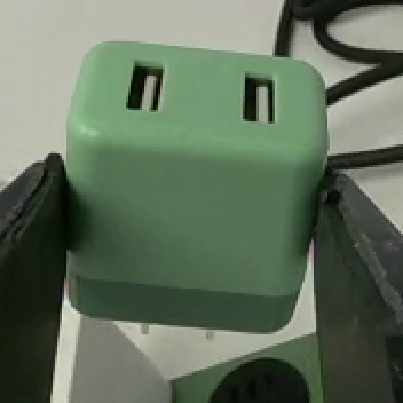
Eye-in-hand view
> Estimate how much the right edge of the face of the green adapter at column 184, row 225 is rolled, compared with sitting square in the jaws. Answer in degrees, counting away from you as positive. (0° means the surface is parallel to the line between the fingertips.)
0
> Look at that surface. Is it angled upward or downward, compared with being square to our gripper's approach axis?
upward
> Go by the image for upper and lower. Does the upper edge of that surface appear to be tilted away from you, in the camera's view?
no
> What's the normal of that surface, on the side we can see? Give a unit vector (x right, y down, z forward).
[-0.04, 0.70, -0.72]
